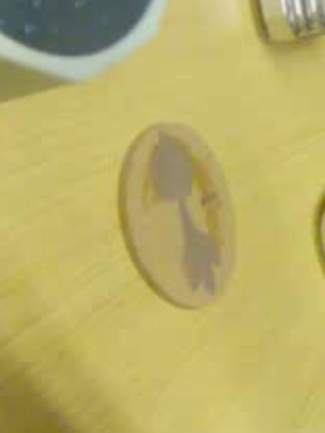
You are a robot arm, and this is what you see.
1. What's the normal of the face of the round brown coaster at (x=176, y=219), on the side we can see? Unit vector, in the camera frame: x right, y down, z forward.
(0.76, -0.16, -0.62)
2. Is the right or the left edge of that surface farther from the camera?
the right edge
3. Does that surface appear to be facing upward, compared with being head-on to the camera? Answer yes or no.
yes
